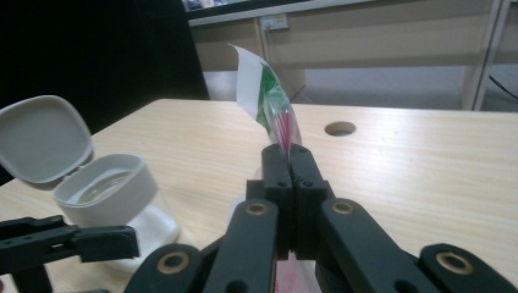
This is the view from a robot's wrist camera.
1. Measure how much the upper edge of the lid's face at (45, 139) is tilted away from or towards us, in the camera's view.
2° towards.
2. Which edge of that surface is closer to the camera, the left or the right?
Left.
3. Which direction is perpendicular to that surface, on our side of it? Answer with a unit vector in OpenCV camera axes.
(0.91, 0.04, -0.42)
